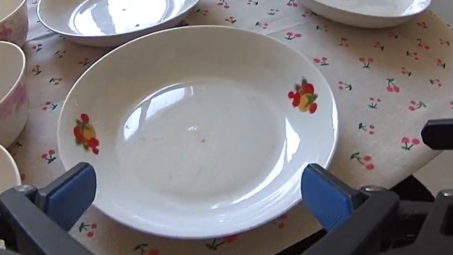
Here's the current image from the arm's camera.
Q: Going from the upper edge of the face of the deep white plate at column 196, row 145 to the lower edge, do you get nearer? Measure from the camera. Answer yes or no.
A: Yes.
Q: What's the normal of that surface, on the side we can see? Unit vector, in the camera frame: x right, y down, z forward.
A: [0.04, -0.64, -0.77]
